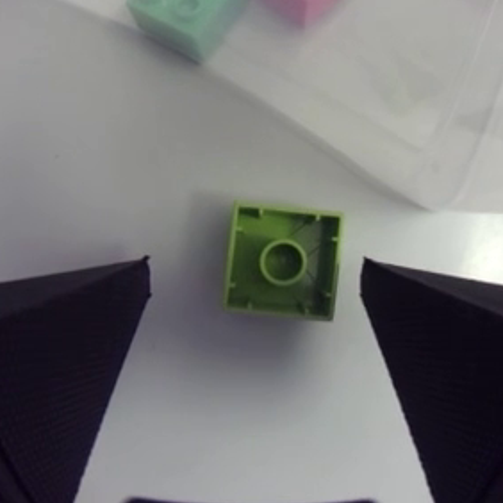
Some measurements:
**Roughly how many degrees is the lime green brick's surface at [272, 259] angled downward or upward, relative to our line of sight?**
2° downward.

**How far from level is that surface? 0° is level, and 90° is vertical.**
1°.

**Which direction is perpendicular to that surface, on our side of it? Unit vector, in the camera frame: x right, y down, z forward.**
x=0.00, y=0.01, z=-1.00

